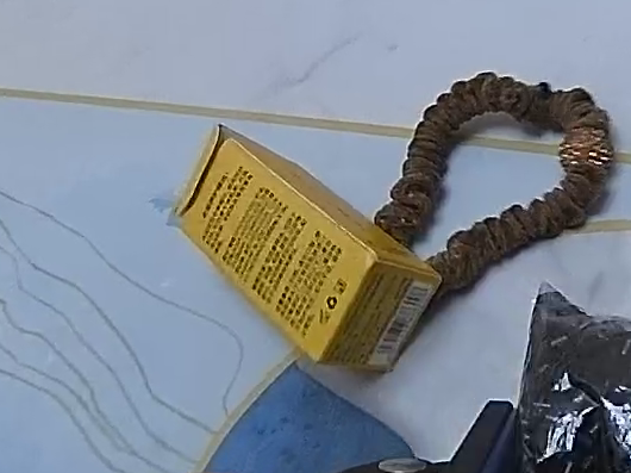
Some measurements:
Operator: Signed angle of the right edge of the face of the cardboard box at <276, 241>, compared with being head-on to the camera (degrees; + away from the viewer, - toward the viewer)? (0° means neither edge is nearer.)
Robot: -43
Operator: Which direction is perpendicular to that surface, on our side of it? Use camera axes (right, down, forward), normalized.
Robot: (-0.64, -0.19, -0.74)
